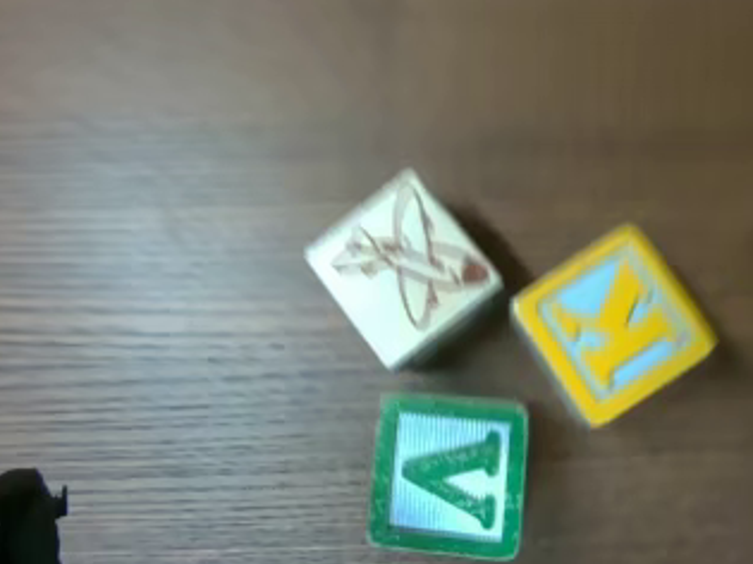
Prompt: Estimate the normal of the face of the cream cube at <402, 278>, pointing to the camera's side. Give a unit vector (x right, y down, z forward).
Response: (-0.17, -0.11, -0.98)

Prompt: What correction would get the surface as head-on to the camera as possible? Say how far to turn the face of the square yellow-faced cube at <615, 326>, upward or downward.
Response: turn it 3 degrees downward

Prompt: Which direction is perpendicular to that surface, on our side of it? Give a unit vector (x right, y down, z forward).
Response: (-0.16, -0.11, -0.98)

